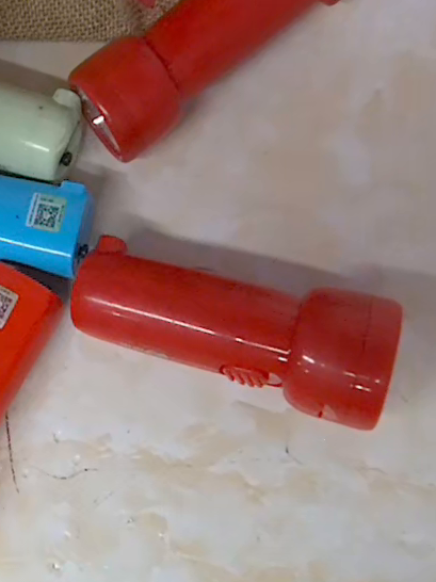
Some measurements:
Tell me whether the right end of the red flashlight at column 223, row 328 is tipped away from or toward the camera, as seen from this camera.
toward
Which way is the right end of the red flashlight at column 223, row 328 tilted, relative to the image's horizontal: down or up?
down
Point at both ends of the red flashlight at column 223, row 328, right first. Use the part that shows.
column 391, row 375 and column 73, row 286
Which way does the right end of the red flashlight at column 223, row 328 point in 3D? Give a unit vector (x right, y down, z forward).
[0.95, 0.24, -0.18]
